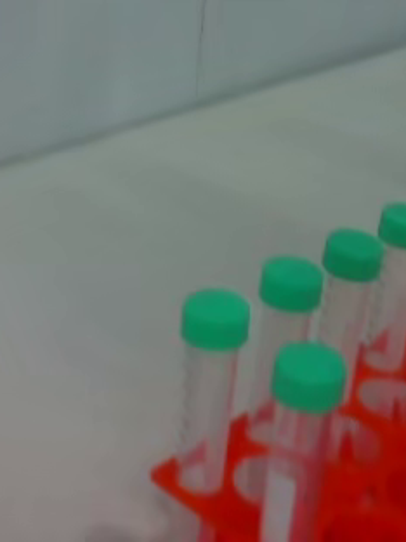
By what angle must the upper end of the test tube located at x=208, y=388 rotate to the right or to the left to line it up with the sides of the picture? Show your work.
Ends: upper x=218, y=289; lower x=197, y=493
Result: Turn it 6° to the left
